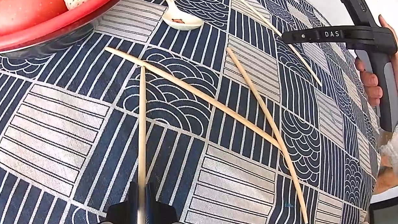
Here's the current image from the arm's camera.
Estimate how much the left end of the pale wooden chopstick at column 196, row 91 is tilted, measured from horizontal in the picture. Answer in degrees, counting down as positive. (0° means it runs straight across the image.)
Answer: -30
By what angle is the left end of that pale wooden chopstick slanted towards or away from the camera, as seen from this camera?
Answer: 5 deg towards
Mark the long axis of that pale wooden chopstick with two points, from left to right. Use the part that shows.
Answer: column 104, row 47 and column 280, row 147
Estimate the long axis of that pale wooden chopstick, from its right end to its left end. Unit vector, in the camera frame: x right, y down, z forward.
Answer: [-0.86, -0.49, -0.12]
